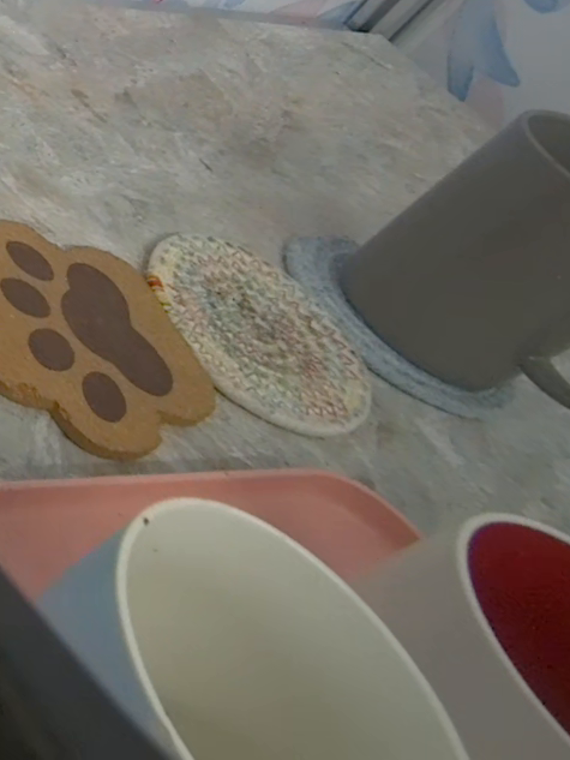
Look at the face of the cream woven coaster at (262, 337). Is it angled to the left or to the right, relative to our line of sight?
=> To the right
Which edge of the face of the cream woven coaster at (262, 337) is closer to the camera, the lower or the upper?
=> The lower edge
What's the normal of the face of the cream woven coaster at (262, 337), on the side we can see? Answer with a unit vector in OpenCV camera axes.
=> (0.61, -0.53, -0.59)
